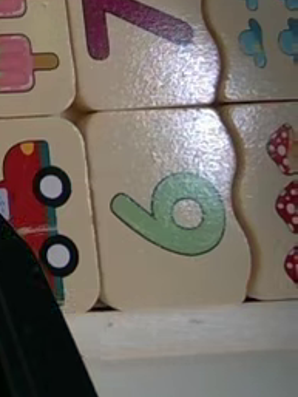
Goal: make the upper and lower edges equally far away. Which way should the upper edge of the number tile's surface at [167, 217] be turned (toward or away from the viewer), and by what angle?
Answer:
Turn it 3° away from the viewer.
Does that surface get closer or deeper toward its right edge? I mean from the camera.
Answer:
Deeper.
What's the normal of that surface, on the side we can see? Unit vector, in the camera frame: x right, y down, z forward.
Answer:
x=0.52, y=0.02, z=-0.86
